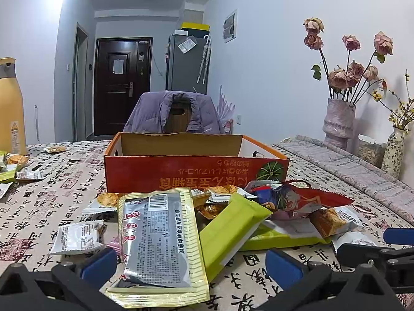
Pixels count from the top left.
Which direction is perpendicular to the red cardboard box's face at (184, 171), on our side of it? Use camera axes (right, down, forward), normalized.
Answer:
x=0.25, y=0.31, z=-0.92
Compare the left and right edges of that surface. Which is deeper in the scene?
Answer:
right
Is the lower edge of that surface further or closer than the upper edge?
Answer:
further
